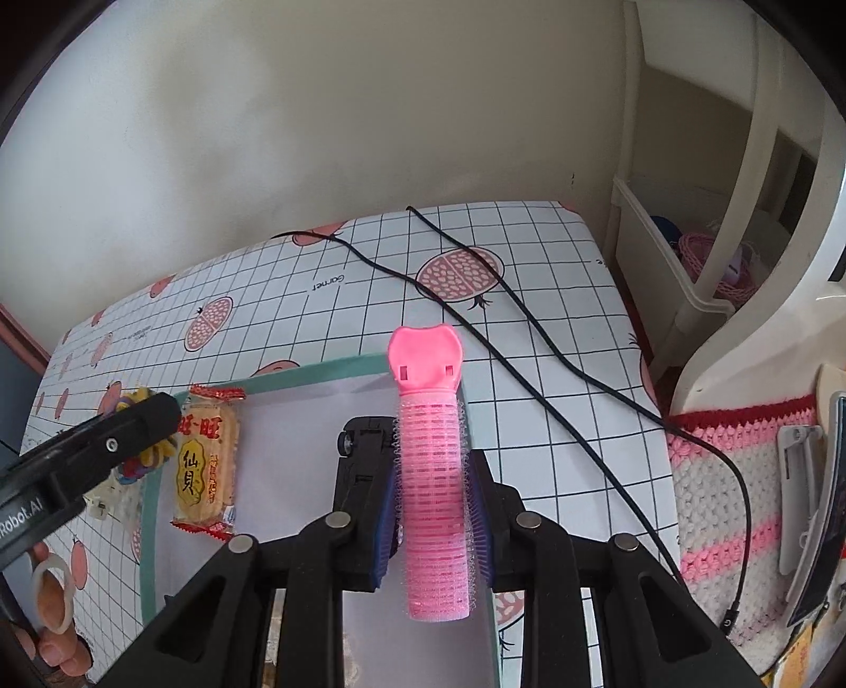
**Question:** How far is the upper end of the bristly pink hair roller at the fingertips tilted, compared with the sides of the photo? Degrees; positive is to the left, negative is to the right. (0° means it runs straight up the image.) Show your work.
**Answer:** Ends: upper x=427, y=325; lower x=439, y=621
Result: 2

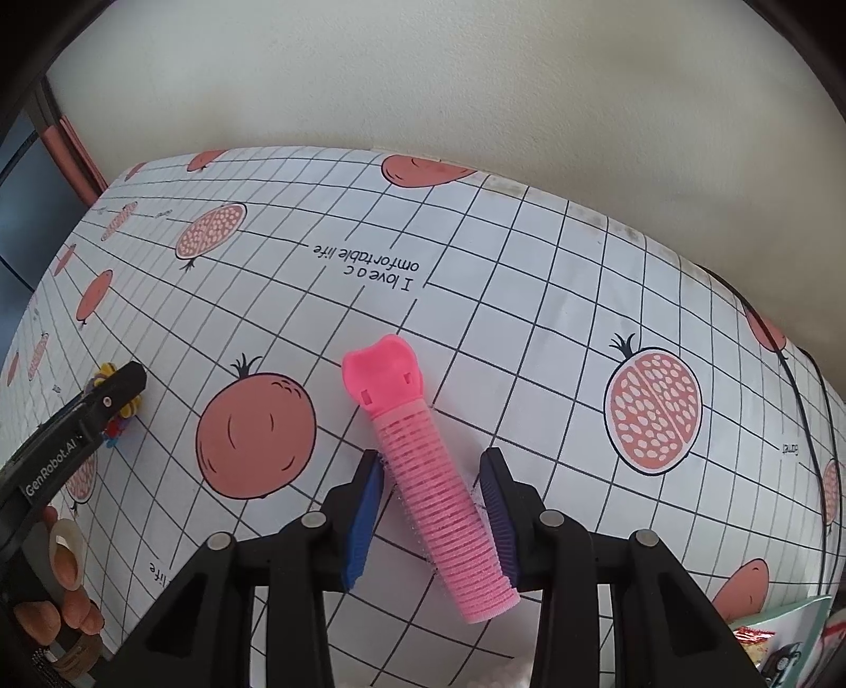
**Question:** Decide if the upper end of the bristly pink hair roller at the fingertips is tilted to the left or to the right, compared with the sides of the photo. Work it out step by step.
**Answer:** Ends: upper x=368, y=343; lower x=493, y=617
Result: Left

